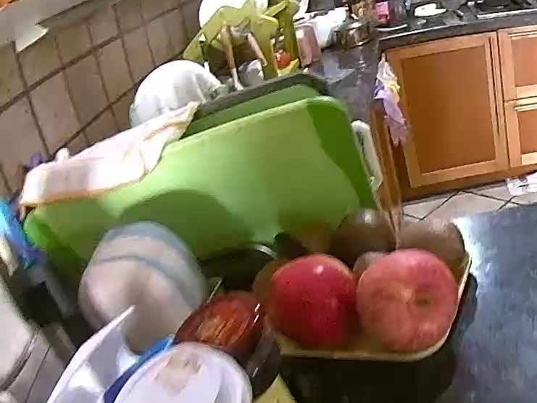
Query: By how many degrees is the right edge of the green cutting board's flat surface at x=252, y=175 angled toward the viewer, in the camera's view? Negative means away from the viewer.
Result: 4
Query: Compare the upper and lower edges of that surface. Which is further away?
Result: Lower
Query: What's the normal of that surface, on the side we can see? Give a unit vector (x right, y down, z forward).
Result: (-0.02, 0.72, -0.69)
